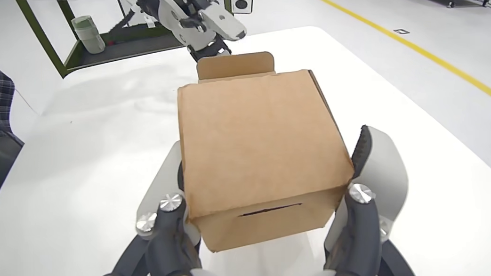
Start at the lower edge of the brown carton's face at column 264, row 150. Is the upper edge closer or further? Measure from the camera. Further.
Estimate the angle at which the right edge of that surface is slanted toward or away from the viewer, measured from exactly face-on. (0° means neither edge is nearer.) Toward by 1°.
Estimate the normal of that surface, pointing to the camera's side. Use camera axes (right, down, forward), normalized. x=-0.08, y=-0.56, z=-0.82
